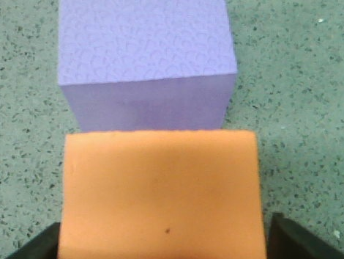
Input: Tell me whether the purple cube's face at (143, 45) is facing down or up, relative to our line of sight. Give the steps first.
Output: Normal (right, down, forward): x=0.00, y=-0.44, z=-0.90
Result: Up.
